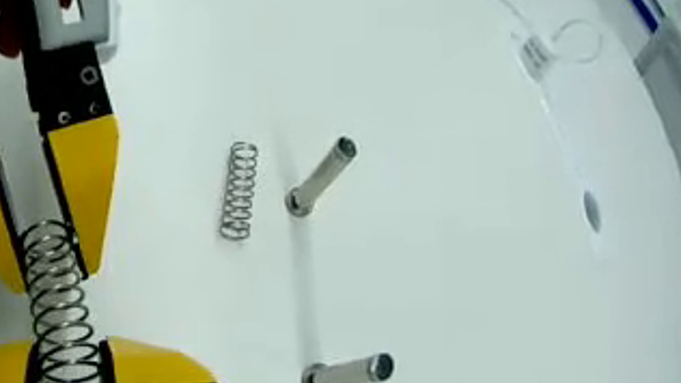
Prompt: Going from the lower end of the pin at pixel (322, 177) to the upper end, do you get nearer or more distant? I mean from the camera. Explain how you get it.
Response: Ends: upper (353, 141); lower (289, 211)
Axis, lower to upper (right, down, forward): x=0.47, y=-0.43, z=-0.77
Result: nearer

